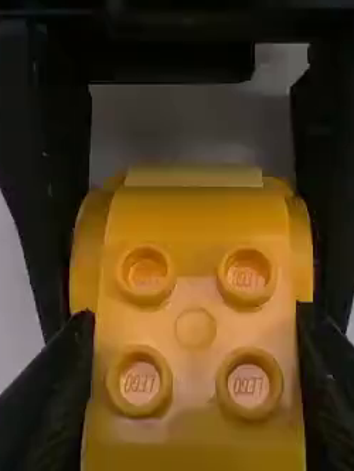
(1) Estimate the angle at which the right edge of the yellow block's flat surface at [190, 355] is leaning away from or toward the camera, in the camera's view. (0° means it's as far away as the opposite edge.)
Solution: 2° toward
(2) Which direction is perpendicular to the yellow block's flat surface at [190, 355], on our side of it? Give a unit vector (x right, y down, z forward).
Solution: x=-0.05, y=-0.33, z=-0.94
